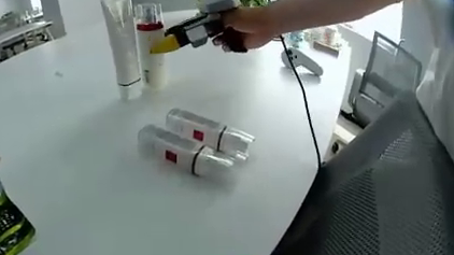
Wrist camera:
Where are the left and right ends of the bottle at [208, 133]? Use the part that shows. [166, 117] and [250, 150]
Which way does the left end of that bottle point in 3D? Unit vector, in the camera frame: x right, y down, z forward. (-0.92, -0.33, 0.22)
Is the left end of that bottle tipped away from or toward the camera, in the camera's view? Away from the camera.
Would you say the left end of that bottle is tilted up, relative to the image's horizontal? Yep.
